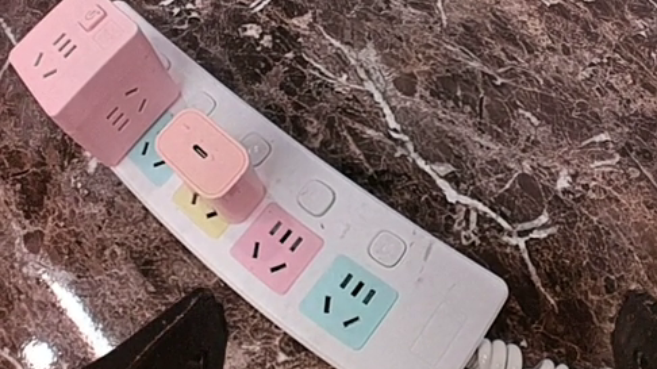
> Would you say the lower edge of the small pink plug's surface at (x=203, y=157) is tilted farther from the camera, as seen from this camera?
nope
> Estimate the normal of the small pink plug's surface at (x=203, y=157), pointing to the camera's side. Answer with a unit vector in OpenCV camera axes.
x=-0.05, y=-0.32, z=-0.95
